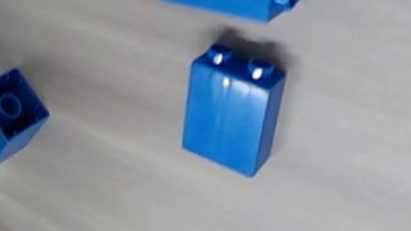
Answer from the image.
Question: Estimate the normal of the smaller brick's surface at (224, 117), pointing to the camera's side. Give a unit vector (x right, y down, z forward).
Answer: [-0.49, 0.40, -0.77]

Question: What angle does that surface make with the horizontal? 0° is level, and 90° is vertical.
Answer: 0 degrees.

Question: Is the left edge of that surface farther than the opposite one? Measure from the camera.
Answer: Yes.

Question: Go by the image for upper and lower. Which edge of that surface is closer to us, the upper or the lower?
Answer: Upper.

